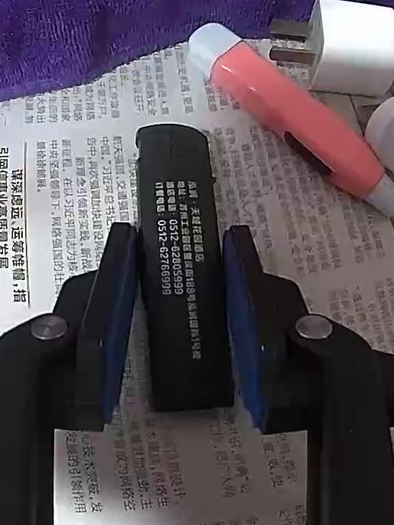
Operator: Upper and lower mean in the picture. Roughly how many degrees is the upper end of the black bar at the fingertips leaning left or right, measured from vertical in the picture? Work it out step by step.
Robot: Ends: upper (171,123); lower (194,412)
Result: left by 5°
